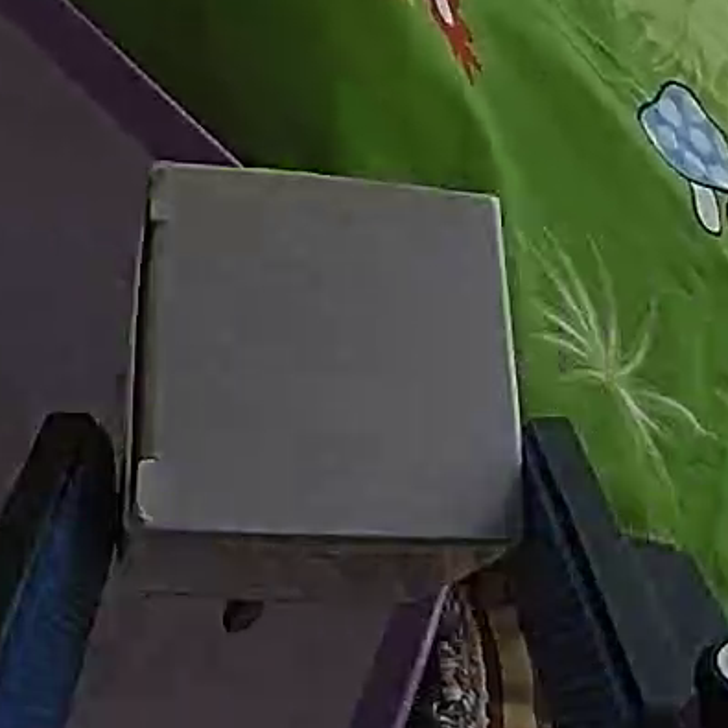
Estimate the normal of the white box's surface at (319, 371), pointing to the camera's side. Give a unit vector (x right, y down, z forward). x=0.22, y=-0.34, z=-0.91
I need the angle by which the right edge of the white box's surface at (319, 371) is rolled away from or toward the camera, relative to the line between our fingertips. 9 degrees away.
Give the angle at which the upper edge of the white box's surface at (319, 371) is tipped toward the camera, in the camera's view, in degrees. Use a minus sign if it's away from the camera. -20
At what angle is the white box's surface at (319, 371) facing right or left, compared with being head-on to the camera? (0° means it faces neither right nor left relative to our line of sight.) 11 degrees right.
